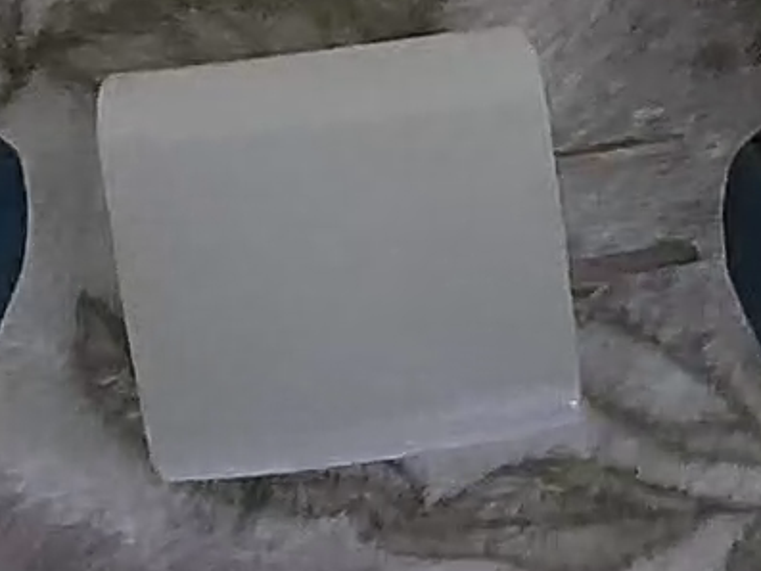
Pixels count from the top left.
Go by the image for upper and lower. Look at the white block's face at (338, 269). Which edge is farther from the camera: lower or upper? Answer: the lower edge
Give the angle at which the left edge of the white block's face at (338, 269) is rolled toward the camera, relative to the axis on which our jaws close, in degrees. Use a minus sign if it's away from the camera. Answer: -1
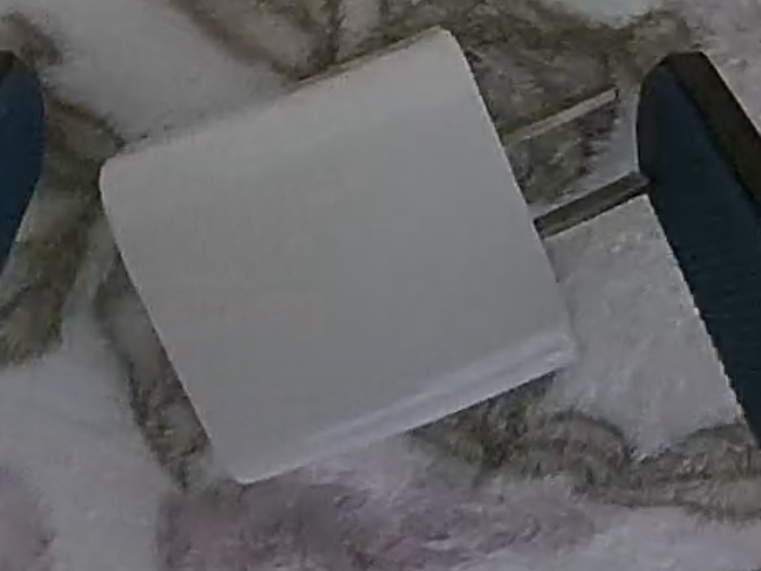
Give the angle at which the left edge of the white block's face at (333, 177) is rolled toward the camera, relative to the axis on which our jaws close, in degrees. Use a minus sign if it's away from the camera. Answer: 3
